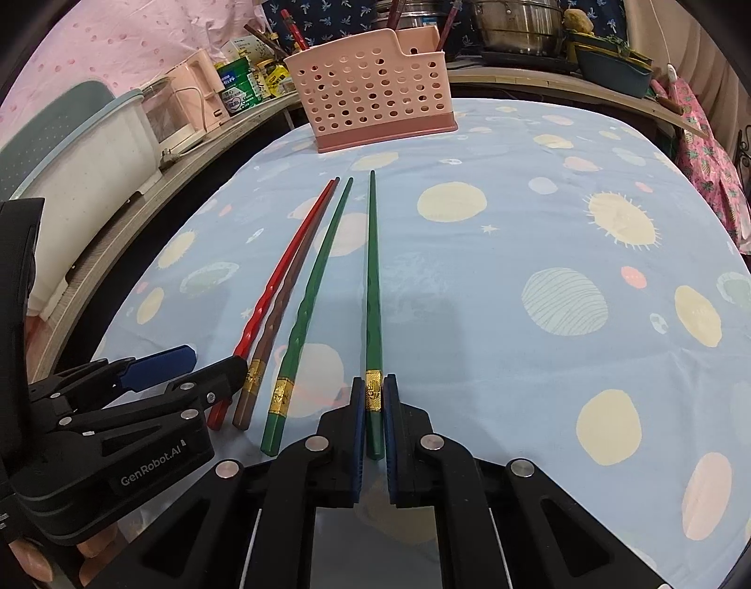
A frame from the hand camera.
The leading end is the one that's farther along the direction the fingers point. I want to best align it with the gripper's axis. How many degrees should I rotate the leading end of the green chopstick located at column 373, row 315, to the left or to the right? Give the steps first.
Ends: upper column 372, row 171; lower column 375, row 460
Axis, lower to upper (right, down, forward): [-0.01, -0.73, 0.68]
Fingers: [0.01, -0.19, 0.98]
Result: turn it right by 1°

